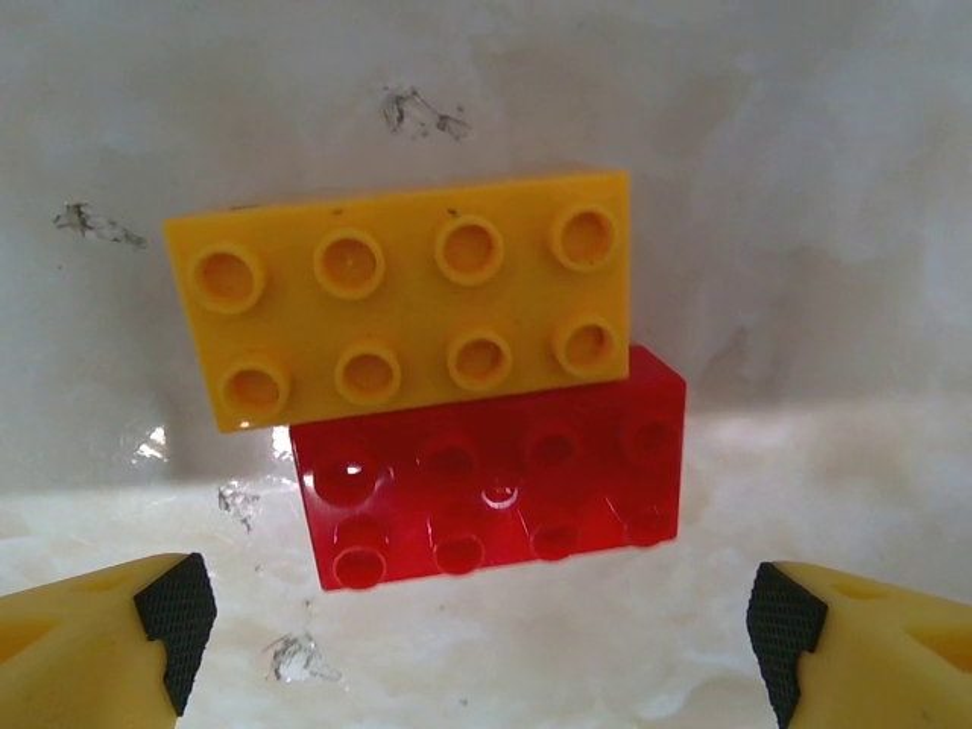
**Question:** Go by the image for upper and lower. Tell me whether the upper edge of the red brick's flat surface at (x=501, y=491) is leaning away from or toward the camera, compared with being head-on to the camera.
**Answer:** Toward the camera

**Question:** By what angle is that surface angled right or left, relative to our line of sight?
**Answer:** 10° right

